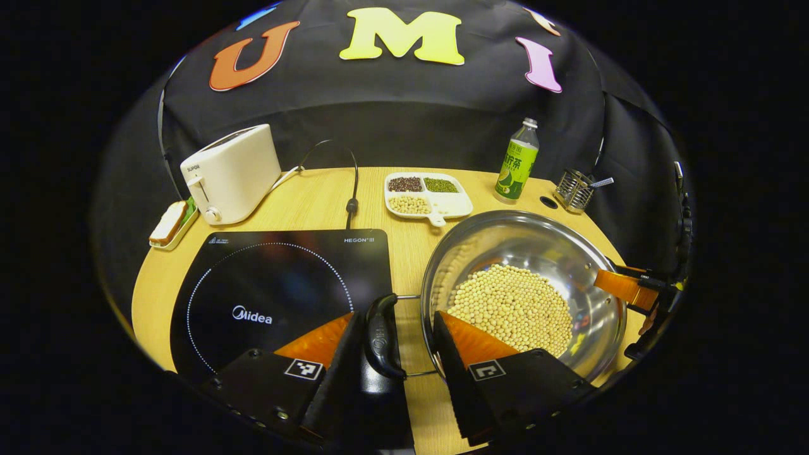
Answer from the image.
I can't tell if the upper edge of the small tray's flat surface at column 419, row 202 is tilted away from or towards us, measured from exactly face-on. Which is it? Away from us.
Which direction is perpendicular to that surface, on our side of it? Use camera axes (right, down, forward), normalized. x=0.06, y=-0.72, z=-0.69
